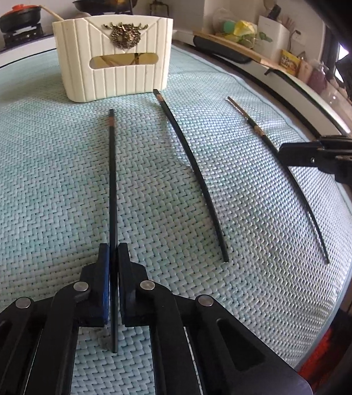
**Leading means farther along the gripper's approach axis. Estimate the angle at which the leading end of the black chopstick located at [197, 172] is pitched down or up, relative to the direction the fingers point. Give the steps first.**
Ends: upper [154, 89]; lower [226, 261]
Axis, lower to upper (right, down, forward): [-0.26, -0.85, 0.45]
Fingers: [-0.34, -0.24, 0.91]
Result: up by 45 degrees

